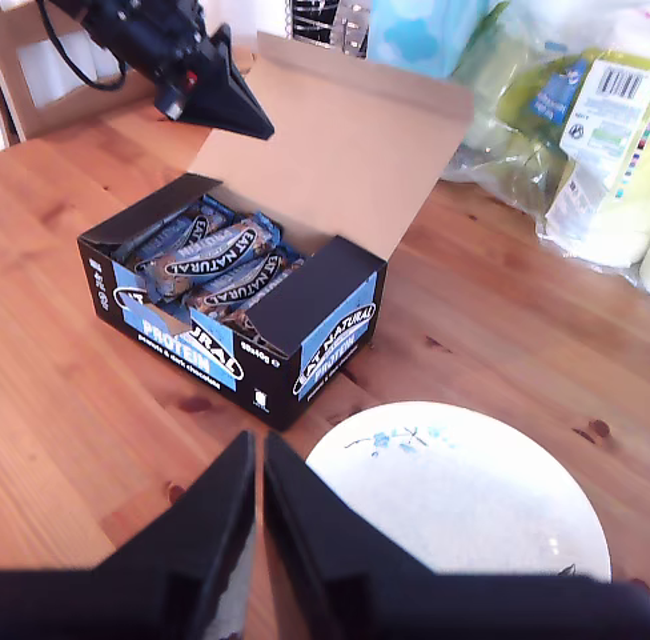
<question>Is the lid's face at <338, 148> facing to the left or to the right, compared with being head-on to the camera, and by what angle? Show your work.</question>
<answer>Normal (right, down, forward): x=-0.27, y=-0.28, z=-0.92
Result: Left by 17 degrees.</answer>
